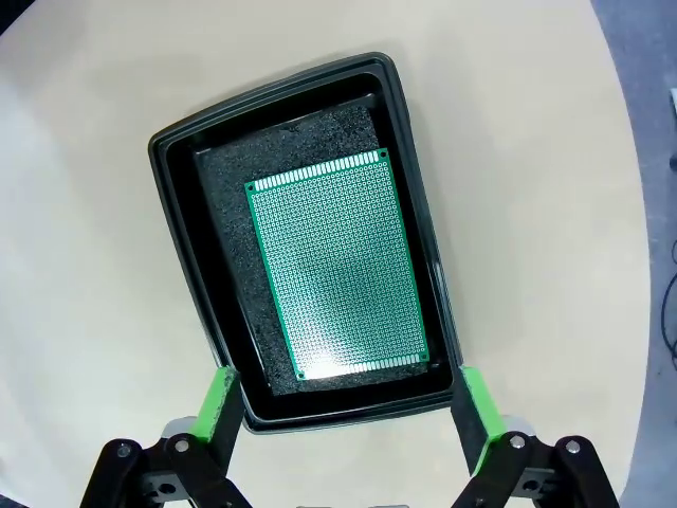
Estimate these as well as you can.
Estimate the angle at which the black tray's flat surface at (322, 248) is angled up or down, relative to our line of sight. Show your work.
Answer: Normal (right, down, forward): (-0.16, 0.21, -0.96)
Result: Down by 11 deg.
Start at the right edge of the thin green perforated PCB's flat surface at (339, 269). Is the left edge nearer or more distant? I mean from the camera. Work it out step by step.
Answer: Normal (right, down, forward): (-0.16, 0.21, -0.96)
Result: More distant.
